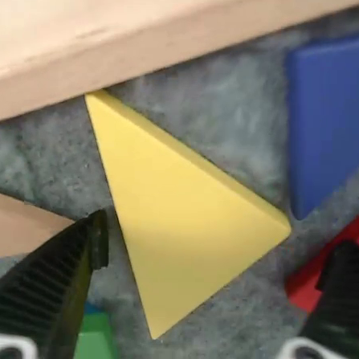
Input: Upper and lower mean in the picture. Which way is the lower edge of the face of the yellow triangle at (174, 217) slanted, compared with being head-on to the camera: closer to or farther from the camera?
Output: farther
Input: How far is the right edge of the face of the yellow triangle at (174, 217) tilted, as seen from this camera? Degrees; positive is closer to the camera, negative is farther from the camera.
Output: 3
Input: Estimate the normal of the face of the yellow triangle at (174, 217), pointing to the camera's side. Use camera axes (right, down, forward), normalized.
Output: x=-0.02, y=0.52, z=-0.85
